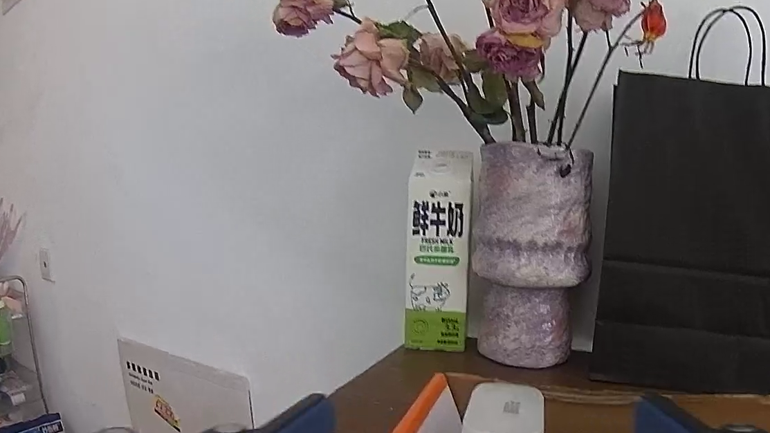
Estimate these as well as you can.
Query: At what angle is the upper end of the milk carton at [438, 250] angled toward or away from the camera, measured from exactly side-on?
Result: 6° toward
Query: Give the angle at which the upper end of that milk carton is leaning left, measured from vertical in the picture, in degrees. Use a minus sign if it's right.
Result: -1
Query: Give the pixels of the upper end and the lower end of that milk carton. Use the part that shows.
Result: [440, 150] and [437, 350]
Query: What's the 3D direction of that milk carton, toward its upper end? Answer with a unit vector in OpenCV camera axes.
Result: x=0.01, y=-1.00, z=-0.04
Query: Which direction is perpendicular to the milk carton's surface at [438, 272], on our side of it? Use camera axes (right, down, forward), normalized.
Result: x=-0.24, y=0.05, z=-0.97
